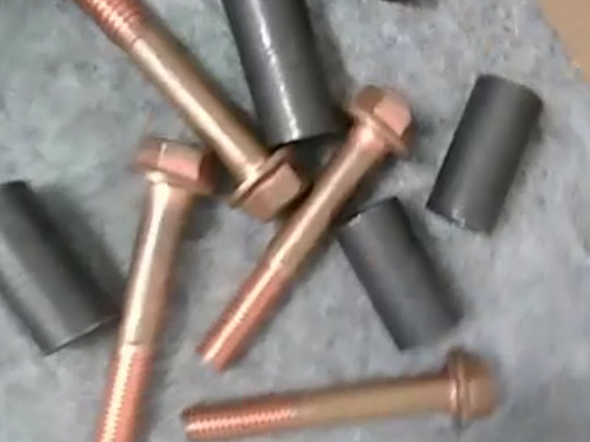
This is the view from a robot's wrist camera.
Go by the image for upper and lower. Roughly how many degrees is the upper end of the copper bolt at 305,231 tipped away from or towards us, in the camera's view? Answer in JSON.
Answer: {"direction": "towards", "degrees": 5}
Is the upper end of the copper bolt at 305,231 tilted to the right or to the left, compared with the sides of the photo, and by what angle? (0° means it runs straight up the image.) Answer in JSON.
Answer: {"direction": "right", "degrees": 36}
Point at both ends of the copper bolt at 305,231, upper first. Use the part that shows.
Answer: 400,97 and 210,363
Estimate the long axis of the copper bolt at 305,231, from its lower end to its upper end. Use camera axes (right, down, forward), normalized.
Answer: [0.58, -0.81, -0.08]
